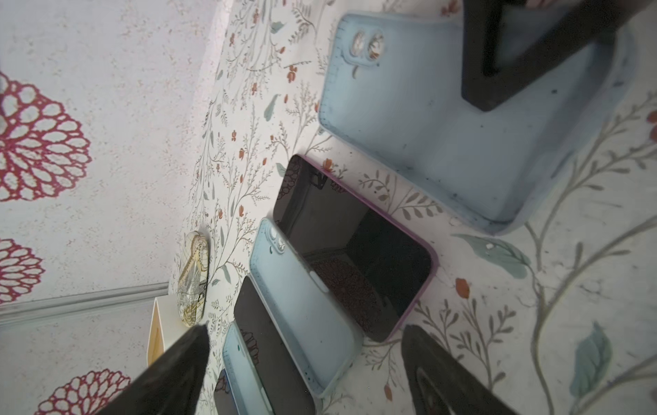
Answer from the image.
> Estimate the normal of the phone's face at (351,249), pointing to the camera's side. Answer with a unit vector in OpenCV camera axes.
[-0.68, -0.02, -0.74]
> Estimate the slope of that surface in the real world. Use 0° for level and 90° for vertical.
1 degree
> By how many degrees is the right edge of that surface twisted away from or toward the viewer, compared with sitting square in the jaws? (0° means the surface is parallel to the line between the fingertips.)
49 degrees toward the viewer
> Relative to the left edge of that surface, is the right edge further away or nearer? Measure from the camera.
nearer
